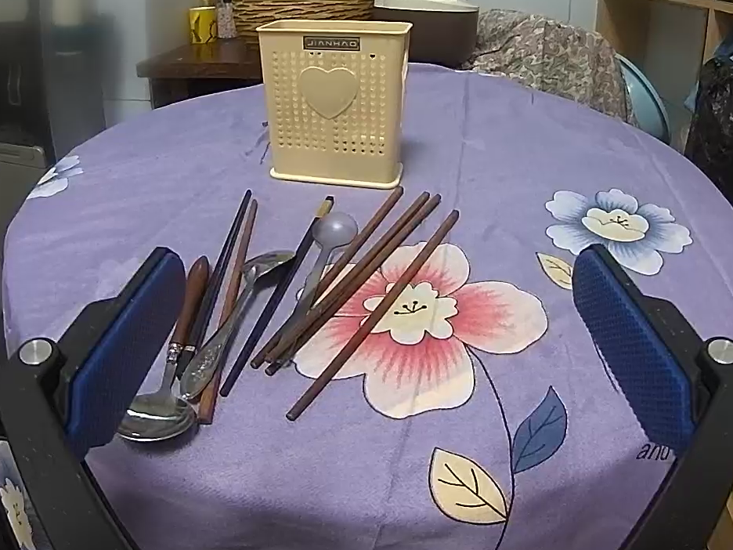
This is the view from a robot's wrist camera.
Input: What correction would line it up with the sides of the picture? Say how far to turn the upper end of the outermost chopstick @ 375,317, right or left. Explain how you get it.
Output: Ends: upper 457,210; lower 288,419
Result: turn it left by 39 deg
